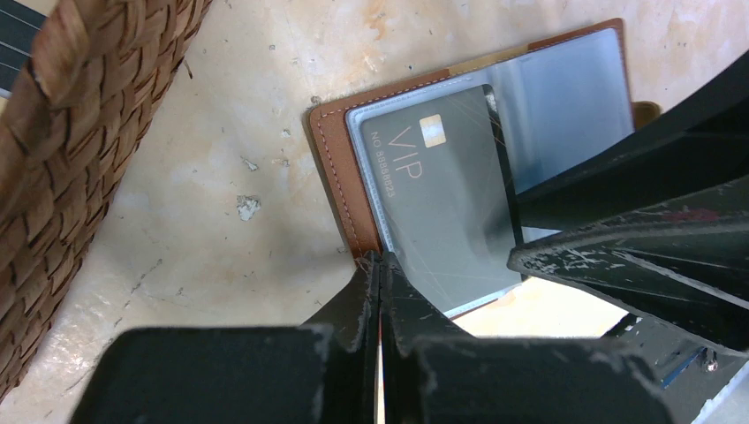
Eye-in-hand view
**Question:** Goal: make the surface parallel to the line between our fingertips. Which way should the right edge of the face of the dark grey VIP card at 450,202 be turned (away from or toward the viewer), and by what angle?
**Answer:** turn it 17° toward the viewer

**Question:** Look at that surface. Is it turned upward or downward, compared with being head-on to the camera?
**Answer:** downward

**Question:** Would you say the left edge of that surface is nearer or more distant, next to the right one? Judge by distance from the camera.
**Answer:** nearer

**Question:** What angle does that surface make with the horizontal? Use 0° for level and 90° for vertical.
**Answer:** 7°

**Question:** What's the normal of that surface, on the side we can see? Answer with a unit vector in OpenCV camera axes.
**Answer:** (0.28, 0.15, -0.95)

